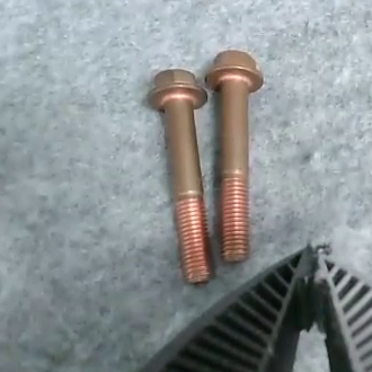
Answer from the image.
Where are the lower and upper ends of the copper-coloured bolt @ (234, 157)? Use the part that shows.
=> (234, 261) and (234, 51)
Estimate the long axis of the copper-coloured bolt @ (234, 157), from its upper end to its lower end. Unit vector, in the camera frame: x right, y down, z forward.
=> (-0.02, 0.96, -0.28)
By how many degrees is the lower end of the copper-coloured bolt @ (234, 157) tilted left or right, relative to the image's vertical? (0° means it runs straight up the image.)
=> 0°
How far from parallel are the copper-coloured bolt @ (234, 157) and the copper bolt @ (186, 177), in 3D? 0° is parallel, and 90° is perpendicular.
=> 8°
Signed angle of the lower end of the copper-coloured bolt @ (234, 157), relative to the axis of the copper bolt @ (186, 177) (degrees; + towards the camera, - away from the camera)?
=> -2
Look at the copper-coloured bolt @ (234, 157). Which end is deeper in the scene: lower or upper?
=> upper
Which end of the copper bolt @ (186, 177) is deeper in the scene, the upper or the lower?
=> upper
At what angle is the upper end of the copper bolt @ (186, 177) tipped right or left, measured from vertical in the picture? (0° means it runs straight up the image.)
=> left by 6°
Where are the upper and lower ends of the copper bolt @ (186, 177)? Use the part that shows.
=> (174, 69) and (197, 283)
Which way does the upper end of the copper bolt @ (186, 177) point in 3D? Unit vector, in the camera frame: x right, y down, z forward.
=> (-0.10, -0.94, 0.33)
